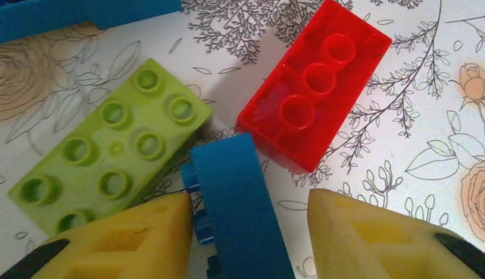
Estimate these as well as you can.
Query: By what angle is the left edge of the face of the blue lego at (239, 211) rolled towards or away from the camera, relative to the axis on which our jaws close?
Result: 7° towards
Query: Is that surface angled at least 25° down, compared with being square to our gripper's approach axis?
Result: No
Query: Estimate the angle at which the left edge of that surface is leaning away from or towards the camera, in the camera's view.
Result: 5° towards
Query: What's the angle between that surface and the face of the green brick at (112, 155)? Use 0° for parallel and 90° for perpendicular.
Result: 1°
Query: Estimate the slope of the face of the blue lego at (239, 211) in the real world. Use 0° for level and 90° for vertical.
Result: 1°
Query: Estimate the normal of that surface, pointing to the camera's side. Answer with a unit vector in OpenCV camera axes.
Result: (0.10, -0.17, -0.98)
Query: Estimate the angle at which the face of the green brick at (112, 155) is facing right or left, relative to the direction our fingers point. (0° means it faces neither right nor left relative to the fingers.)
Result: 10° right
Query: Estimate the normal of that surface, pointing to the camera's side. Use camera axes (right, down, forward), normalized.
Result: (0.10, -0.14, -0.98)
